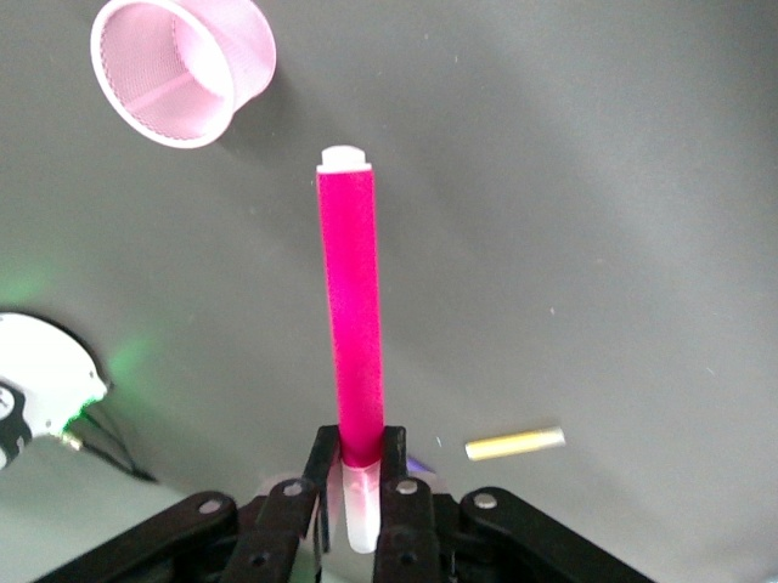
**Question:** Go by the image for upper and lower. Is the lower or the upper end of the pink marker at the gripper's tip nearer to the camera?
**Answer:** Upper.

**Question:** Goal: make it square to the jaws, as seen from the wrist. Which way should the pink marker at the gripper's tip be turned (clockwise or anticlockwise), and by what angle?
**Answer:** 0°.

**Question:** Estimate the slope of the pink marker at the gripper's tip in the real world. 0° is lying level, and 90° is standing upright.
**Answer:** 19°.

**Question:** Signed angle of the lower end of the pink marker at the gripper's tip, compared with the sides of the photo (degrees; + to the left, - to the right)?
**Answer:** -3

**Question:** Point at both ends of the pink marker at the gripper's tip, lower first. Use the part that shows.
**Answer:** [368, 552] and [344, 146]

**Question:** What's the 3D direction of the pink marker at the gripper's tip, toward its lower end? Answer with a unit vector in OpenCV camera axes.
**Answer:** (0.03, 0.95, 0.32)

